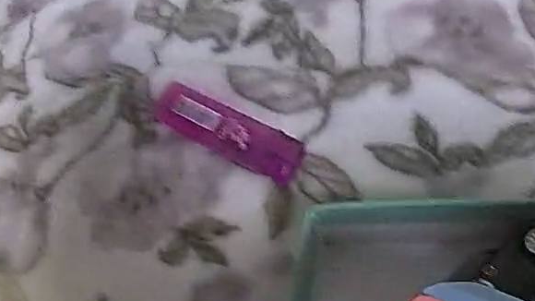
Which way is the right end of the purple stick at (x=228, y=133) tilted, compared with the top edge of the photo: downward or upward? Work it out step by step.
Ends: right (x=299, y=171); left (x=158, y=95)
Result: Down.
